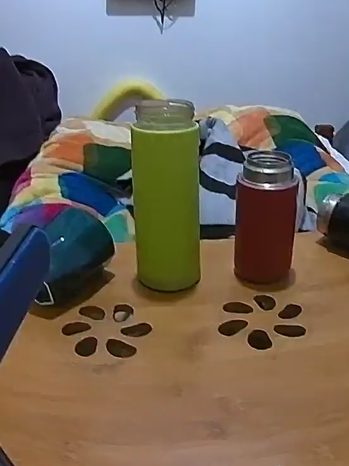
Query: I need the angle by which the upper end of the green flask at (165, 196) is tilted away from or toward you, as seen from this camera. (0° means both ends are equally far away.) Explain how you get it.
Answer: Ends: upper (165, 100); lower (168, 291)
Axis, lower to upper (right, down, forward): (-0.01, -0.89, -0.46)
Result: 24° toward.
